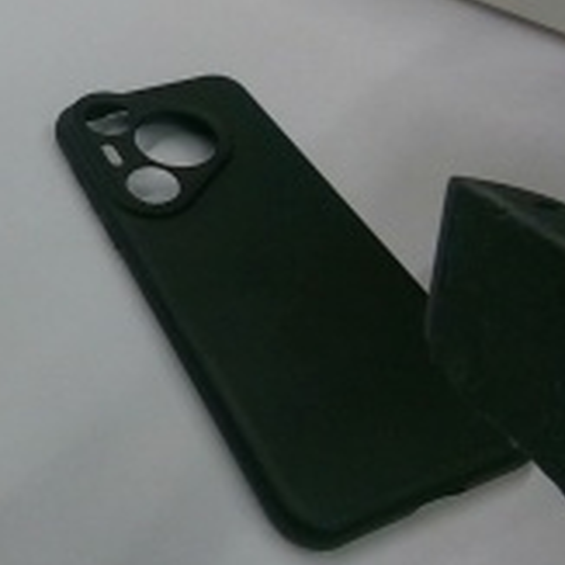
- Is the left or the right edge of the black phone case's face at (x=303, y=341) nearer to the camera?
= left
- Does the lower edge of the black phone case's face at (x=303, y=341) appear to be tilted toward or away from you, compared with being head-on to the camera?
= toward
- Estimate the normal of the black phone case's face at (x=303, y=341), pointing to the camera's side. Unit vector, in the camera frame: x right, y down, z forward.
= [0.23, -0.61, -0.75]
